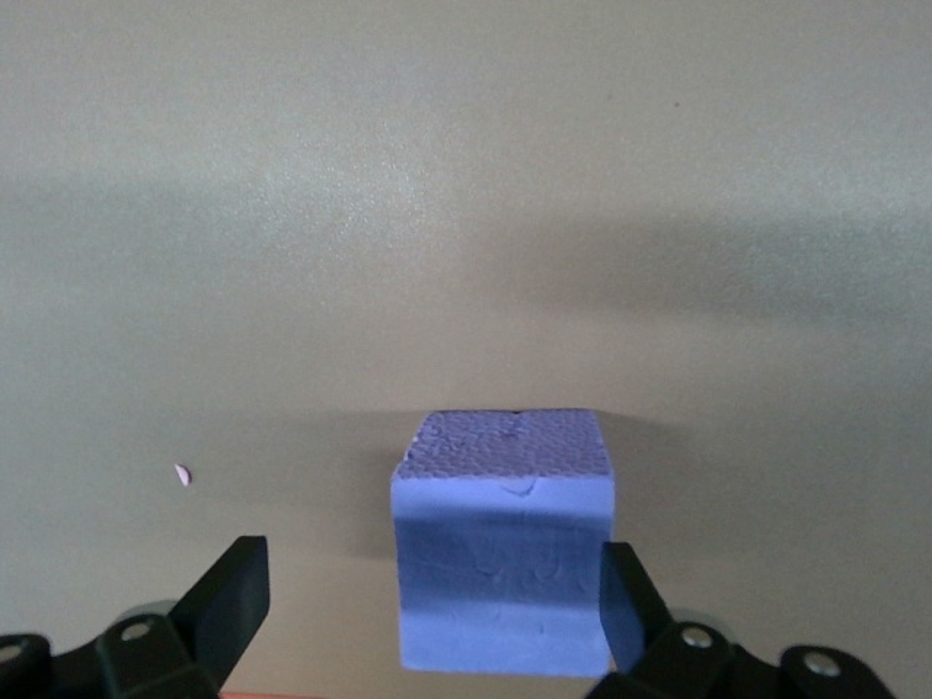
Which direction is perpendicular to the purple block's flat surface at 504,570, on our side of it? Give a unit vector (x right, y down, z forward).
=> x=-0.08, y=0.18, z=-0.98
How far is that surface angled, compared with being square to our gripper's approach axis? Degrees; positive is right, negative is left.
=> -4
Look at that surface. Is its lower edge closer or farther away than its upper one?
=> Farther away
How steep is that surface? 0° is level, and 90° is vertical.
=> 3°
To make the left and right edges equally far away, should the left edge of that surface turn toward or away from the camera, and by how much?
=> Turn it 1° toward the camera
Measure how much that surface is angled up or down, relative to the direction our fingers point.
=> 6° down
